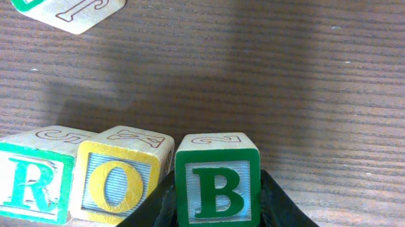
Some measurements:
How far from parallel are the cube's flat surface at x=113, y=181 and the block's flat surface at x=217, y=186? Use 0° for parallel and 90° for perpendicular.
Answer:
2°
